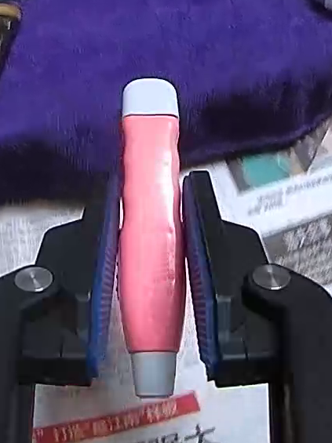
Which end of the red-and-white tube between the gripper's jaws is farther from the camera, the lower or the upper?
Upper.
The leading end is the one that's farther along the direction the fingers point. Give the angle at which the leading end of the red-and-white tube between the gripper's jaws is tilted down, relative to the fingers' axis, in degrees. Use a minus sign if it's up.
-39
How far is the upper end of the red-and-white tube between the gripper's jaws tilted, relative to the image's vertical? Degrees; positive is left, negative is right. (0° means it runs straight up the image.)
1
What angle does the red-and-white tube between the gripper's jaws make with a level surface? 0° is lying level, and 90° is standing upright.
6 deg.
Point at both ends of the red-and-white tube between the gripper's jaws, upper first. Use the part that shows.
(x=149, y=78) and (x=153, y=397)
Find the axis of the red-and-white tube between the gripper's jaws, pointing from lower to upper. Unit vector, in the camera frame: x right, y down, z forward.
(-0.03, -0.95, 0.30)
